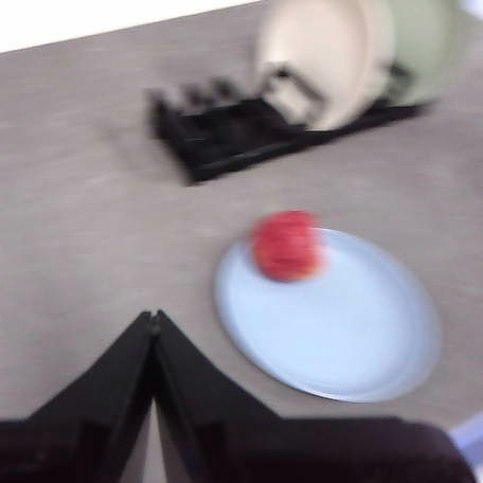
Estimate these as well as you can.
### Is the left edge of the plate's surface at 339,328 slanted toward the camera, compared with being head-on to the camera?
Yes

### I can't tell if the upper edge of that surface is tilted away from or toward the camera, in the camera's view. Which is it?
Away

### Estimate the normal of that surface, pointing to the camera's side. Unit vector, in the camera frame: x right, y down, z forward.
(0.12, -0.64, -0.76)

